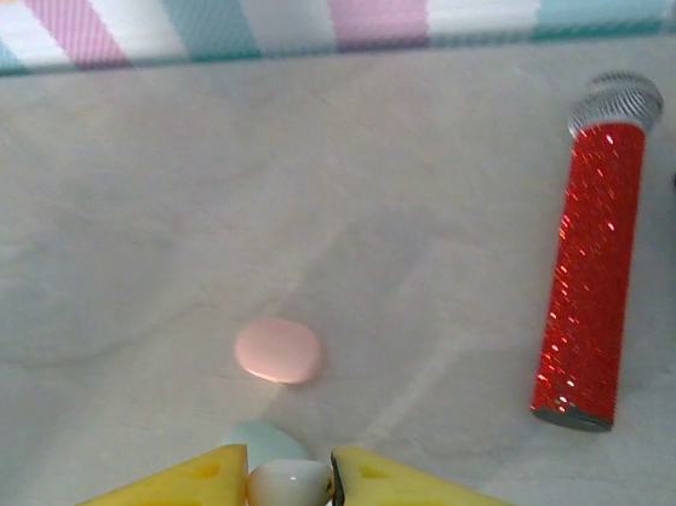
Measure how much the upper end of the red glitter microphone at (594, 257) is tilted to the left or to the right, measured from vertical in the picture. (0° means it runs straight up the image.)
9 deg to the right
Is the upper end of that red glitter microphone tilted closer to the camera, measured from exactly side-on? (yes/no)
no
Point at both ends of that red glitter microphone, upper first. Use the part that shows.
(624, 71) and (568, 427)
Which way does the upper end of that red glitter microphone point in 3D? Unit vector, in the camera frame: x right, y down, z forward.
[0.28, -0.88, 0.38]
